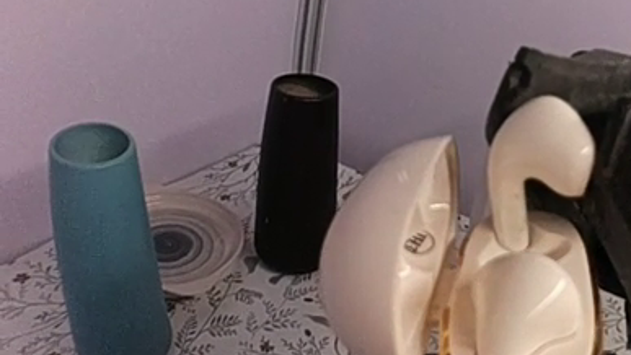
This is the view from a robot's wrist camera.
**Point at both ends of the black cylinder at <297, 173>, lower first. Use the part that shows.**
<289, 273> and <309, 74>

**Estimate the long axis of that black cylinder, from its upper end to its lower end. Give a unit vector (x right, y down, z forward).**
(-0.11, 0.88, 0.47)

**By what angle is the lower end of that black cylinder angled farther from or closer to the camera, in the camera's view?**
29° farther

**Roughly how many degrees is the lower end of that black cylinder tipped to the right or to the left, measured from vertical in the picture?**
6° left

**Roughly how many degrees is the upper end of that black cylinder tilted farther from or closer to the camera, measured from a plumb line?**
2° farther

